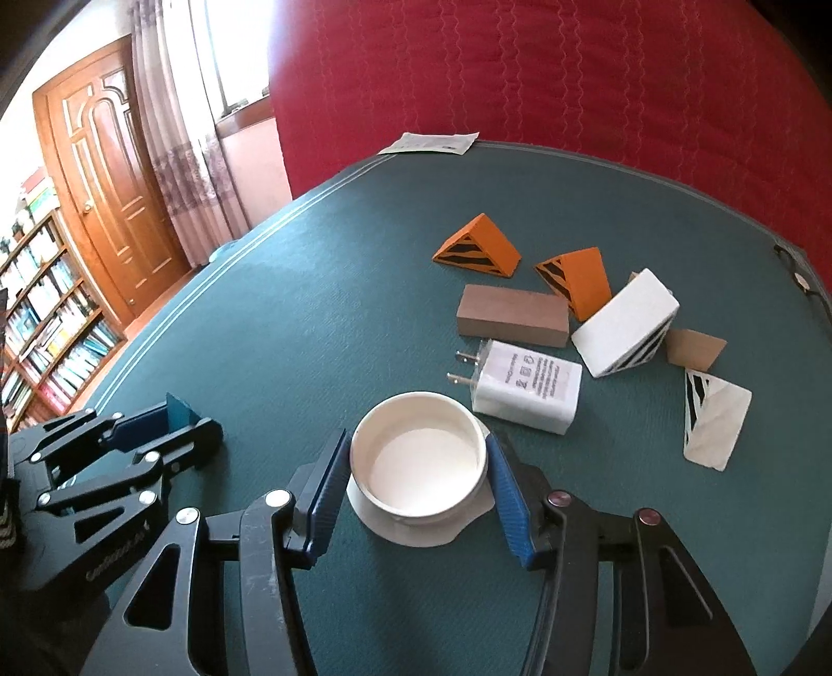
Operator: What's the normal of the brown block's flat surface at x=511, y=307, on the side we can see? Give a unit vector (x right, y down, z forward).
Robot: [-0.14, -0.63, -0.77]
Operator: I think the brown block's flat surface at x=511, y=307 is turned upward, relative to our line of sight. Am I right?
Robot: yes
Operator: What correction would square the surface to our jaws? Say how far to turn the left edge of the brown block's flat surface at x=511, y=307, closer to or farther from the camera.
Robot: turn it closer to the camera by 8 degrees
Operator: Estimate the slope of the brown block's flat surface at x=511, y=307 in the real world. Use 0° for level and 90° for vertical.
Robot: 3 degrees
